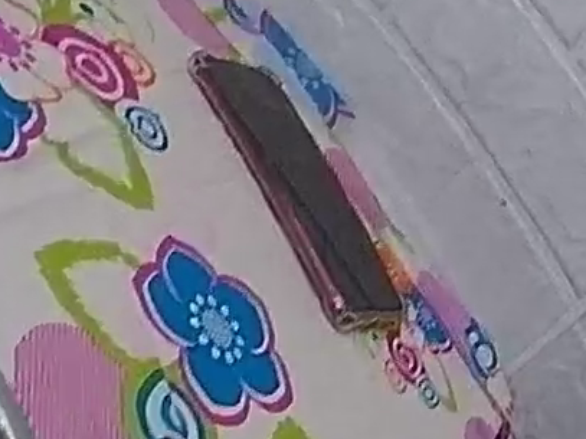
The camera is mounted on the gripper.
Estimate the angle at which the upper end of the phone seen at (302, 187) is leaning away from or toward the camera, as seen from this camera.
away from the camera by 20°
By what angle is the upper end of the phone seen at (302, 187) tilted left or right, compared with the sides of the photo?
left by 30°
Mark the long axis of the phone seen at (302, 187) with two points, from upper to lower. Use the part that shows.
(212, 43) and (381, 337)
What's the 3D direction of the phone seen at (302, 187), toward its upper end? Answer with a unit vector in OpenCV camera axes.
(-0.51, -0.80, 0.32)
